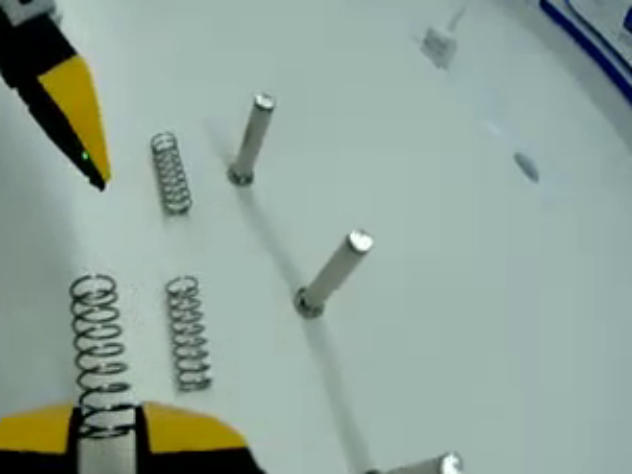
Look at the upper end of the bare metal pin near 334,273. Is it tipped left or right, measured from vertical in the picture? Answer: right
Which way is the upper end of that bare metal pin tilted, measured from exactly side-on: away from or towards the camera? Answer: towards
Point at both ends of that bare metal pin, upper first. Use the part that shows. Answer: 366,231 and 300,313
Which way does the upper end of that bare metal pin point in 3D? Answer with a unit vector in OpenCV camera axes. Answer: x=0.38, y=-0.57, z=-0.73
